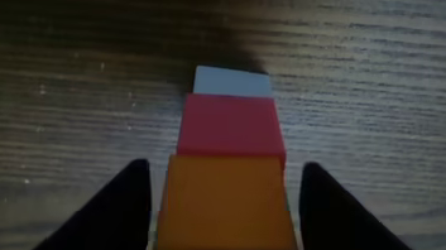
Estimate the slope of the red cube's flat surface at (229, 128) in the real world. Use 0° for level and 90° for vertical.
89°

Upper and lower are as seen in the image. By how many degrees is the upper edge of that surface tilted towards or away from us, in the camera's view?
Away from us by 58°

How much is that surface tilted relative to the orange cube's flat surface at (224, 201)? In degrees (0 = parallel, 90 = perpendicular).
2°

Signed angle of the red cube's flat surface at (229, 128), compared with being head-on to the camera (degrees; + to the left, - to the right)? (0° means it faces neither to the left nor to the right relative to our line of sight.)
-6

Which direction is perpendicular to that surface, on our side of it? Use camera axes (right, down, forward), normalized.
(0.05, -0.85, -0.53)

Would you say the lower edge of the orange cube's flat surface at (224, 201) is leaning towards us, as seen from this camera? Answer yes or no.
Yes

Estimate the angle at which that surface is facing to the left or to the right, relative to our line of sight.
To the right by 4°

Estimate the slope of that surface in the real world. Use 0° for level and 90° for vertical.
87°

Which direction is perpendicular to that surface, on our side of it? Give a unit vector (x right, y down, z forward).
(0.04, -0.83, -0.56)

